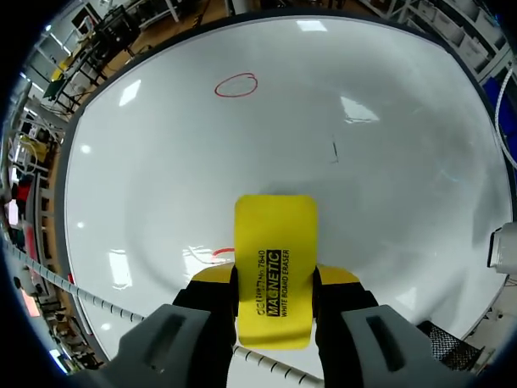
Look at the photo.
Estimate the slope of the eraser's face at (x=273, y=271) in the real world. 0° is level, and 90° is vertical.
5 degrees

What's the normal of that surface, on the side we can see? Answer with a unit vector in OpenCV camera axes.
(-0.07, -0.20, -0.98)

